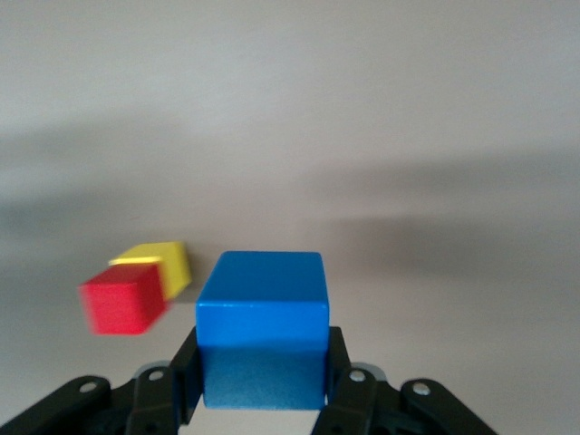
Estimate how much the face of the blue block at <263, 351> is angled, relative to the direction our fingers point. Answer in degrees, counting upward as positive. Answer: -6
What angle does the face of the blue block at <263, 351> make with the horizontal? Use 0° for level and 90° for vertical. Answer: 9 deg
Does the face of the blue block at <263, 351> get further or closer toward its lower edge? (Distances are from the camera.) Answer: further
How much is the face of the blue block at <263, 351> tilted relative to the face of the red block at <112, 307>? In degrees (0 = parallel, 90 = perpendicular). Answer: 3 deg
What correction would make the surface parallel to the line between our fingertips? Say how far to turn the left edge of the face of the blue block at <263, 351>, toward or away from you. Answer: turn it toward me by 1 deg
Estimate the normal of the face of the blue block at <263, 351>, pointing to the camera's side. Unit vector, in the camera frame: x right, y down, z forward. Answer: [-0.01, 0.22, -0.98]
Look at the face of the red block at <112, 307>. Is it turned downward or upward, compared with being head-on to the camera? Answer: downward
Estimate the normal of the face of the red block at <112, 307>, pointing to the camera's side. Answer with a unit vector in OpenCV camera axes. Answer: [-0.06, 0.20, -0.98]
